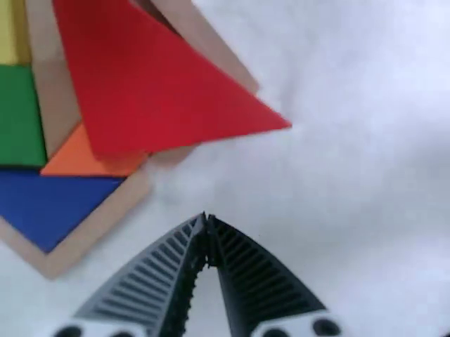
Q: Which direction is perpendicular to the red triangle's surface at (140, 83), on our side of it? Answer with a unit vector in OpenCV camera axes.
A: (0.00, 0.35, -0.94)
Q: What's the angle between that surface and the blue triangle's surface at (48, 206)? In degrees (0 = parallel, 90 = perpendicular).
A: 3°
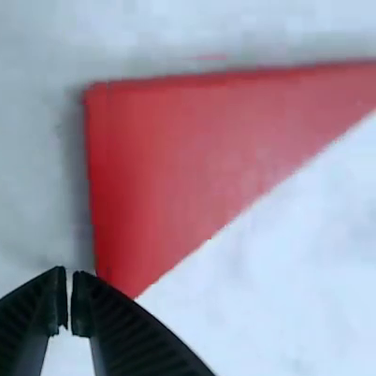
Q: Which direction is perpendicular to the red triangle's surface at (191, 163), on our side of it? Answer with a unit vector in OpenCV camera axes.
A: (0.15, 0.39, -0.91)
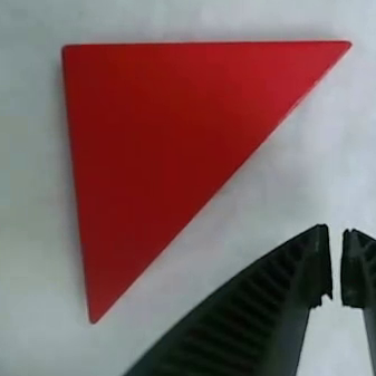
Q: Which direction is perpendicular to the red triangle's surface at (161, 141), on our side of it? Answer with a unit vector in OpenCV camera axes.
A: (-0.17, 0.16, -0.97)
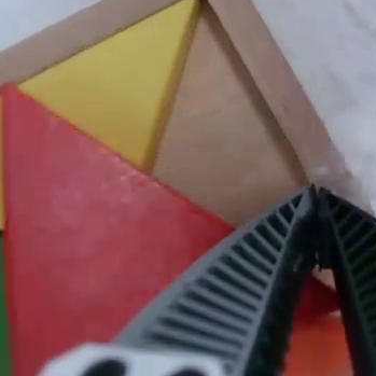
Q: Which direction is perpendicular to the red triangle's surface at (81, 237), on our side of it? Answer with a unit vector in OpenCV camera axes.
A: (-0.25, 0.02, -0.97)
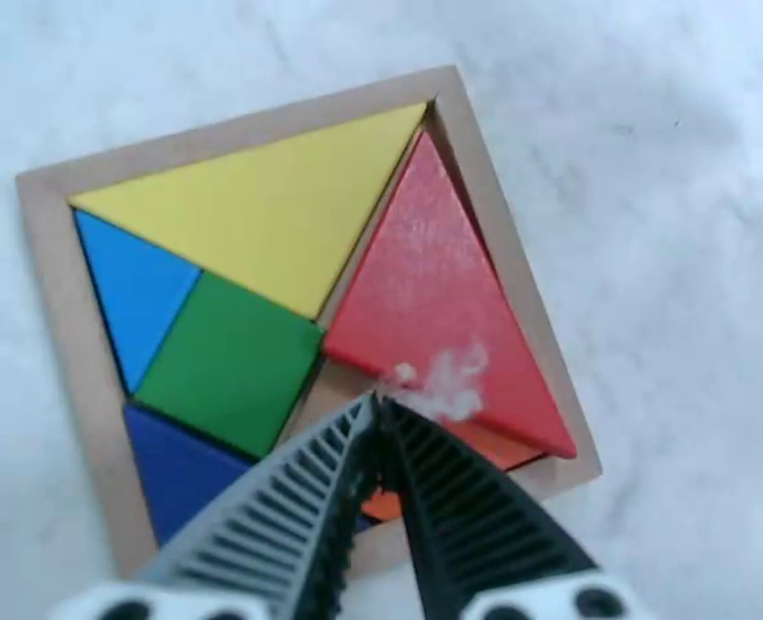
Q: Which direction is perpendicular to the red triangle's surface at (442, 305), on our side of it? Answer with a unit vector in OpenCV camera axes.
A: (0.10, -0.24, -0.96)
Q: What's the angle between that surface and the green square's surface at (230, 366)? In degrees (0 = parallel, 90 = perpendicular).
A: 6°
